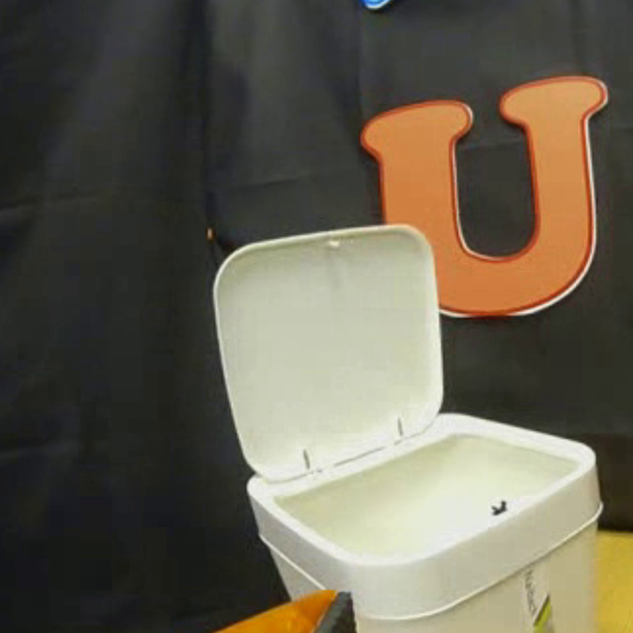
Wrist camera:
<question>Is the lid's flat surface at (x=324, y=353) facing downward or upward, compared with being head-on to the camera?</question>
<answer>Downward</answer>
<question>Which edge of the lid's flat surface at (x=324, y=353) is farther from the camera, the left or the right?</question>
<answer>The right edge</answer>
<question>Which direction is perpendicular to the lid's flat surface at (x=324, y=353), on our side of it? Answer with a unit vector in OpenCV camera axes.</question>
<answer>[0.51, 0.10, -0.85]</answer>
